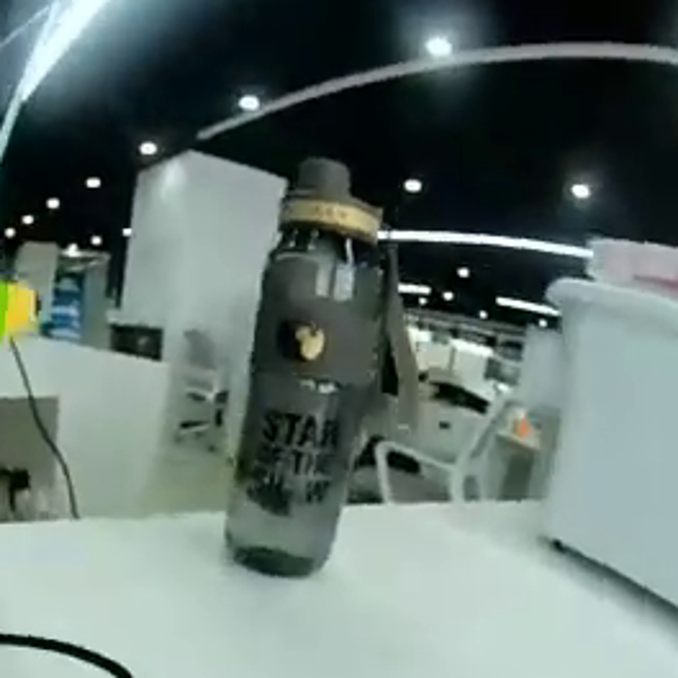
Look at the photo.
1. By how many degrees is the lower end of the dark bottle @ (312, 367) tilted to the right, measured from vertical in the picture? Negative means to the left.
-9
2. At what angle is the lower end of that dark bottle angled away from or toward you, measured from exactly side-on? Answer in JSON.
{"direction": "toward", "degrees": 3}
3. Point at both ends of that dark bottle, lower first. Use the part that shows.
(270, 573) and (339, 162)
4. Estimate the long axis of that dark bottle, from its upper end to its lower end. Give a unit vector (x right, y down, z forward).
(-0.18, 0.98, -0.11)
